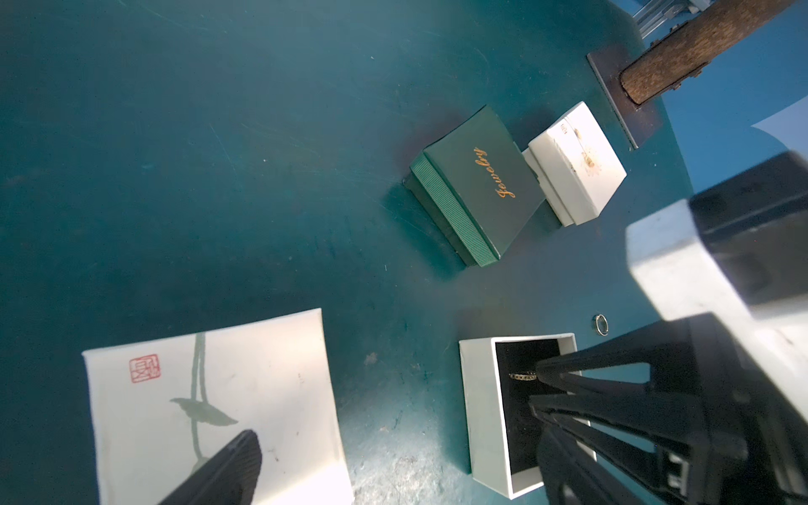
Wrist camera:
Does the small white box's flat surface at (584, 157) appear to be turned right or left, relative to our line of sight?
right
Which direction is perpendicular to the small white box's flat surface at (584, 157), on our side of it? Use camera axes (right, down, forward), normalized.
[0.45, -0.23, -0.87]
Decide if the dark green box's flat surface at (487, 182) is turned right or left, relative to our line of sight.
right
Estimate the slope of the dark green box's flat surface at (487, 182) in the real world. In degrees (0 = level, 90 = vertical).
1 degree
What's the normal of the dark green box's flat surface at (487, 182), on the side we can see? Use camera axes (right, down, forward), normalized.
[0.47, -0.24, -0.85]
